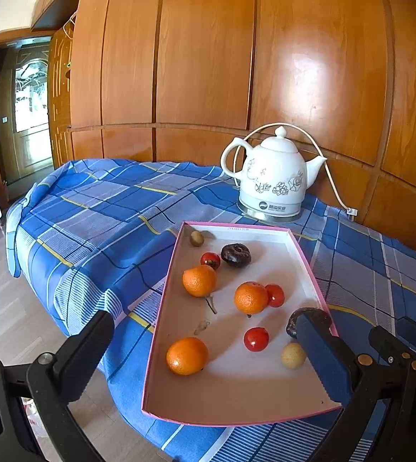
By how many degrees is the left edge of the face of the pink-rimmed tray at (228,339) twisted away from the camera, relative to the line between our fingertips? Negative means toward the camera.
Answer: -2
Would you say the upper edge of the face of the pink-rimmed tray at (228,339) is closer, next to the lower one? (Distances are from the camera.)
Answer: No
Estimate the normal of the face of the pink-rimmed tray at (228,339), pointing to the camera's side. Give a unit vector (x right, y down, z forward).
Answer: [0.06, -0.85, -0.52]
